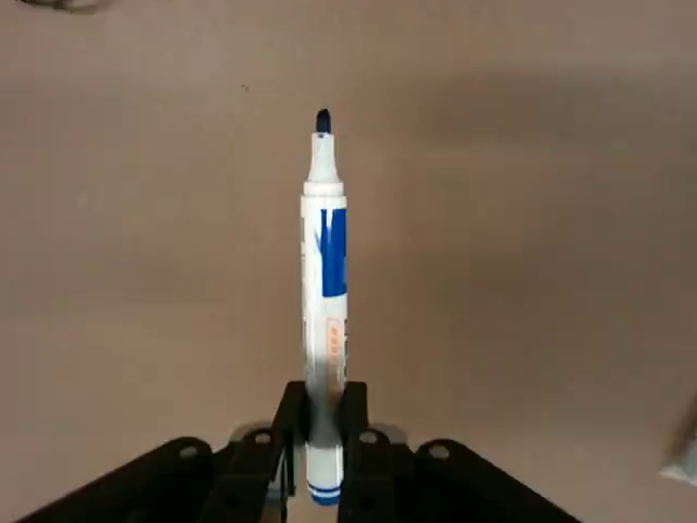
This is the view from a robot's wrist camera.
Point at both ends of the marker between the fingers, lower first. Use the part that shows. (324,505) and (324,109)
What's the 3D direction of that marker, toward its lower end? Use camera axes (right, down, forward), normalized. (-0.01, 0.99, 0.16)
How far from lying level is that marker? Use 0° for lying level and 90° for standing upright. 13 deg.
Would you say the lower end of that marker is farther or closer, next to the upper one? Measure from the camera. Farther.
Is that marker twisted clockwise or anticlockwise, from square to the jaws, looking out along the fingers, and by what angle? 1 deg clockwise.
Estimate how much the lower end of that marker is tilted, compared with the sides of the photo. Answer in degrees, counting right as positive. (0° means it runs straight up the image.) 0
